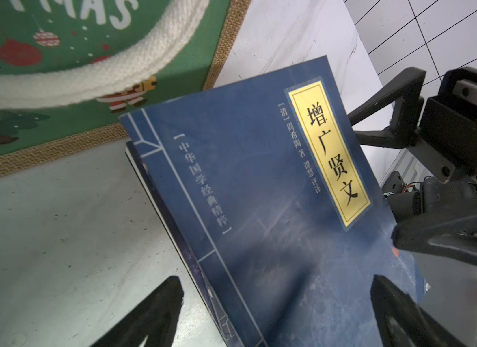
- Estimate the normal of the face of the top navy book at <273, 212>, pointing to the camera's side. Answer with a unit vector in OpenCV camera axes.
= (0.31, -0.13, -0.94)
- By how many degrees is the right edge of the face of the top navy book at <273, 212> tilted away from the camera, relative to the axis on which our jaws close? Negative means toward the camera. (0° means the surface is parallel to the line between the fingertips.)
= 28
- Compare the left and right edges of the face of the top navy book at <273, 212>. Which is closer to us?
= the left edge
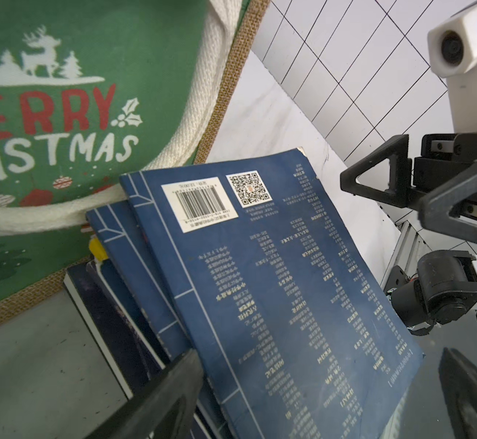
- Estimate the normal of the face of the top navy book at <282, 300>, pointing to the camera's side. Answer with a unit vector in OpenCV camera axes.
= (0.28, -0.46, -0.84)
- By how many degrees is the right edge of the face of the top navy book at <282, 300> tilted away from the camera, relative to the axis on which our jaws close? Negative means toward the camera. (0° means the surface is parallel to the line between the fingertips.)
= 32
